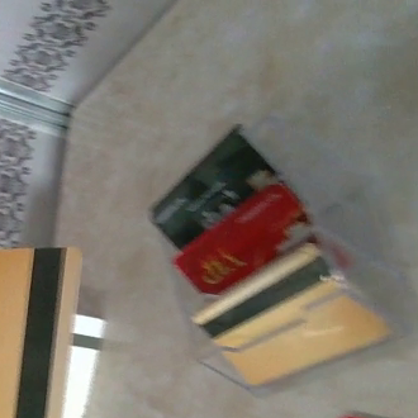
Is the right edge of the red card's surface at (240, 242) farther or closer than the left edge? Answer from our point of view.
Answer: Closer
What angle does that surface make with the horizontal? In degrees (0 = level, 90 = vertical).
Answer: 42°
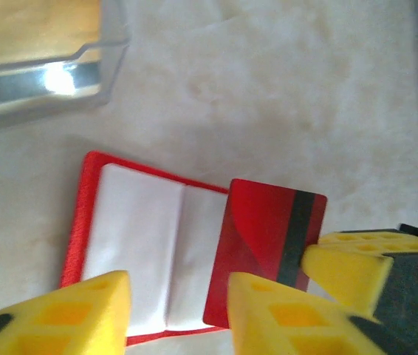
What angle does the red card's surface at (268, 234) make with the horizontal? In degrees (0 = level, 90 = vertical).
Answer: 41°
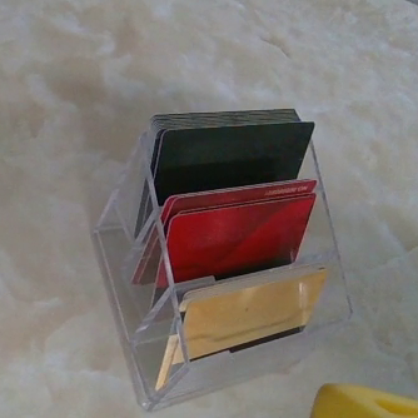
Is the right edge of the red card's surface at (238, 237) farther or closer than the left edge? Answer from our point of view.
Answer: Farther
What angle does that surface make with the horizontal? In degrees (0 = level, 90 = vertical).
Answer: 45°
